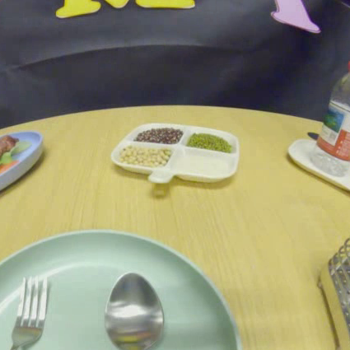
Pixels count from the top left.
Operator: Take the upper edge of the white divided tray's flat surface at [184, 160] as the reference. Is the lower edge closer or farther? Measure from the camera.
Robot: Closer.
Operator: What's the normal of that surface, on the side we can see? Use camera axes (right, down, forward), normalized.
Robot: x=0.05, y=-0.82, z=-0.58
